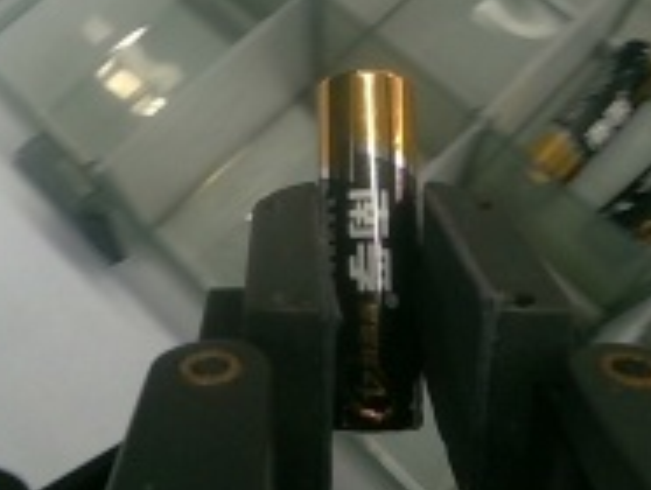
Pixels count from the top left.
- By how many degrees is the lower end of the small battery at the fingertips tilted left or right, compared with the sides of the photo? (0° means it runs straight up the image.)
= Right by 4°.
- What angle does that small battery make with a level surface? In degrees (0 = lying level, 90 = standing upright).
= 12°.
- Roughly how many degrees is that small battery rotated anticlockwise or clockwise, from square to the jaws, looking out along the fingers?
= Anticlockwise by 4°.
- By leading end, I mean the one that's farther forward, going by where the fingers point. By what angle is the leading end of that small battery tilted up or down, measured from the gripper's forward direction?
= Up by 64°.
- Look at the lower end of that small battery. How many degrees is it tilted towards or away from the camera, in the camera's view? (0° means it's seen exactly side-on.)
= Towards the camera by 5°.
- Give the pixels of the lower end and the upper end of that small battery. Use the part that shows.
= (383, 429) and (360, 71)
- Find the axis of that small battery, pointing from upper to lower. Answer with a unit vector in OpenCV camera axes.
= (0.05, 0.99, -0.09)
